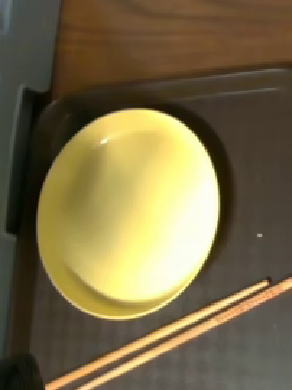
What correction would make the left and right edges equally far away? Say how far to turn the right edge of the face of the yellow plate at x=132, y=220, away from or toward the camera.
Turn it away from the camera by 34 deg.
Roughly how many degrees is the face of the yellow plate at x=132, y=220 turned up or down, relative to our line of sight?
Up by 8 deg.
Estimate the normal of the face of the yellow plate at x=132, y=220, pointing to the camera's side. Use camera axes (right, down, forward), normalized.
x=-0.53, y=-0.17, z=-0.83
